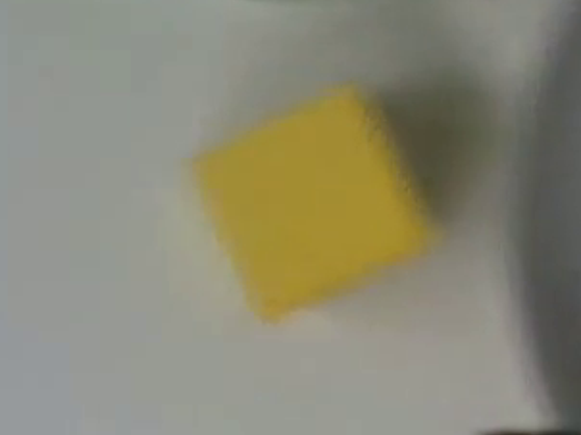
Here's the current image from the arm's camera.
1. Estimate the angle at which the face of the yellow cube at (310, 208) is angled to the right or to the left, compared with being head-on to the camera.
1 degree left
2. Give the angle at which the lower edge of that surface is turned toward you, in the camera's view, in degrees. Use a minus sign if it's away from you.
3
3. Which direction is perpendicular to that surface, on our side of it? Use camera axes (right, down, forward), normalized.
[-0.03, -0.05, -1.00]
